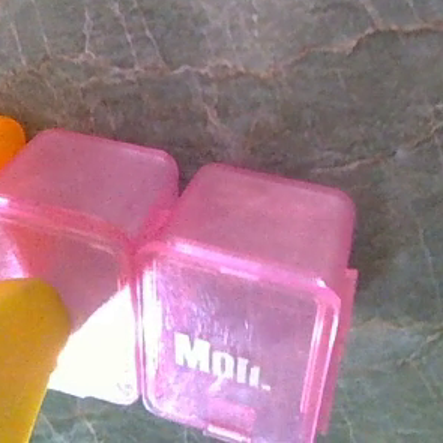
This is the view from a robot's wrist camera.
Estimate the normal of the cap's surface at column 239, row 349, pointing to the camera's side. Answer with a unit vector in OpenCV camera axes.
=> [-0.29, 0.58, -0.76]
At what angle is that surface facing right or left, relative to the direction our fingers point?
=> 14 degrees left
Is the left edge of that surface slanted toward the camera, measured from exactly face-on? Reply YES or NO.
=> NO
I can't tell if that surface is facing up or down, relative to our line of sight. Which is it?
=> down
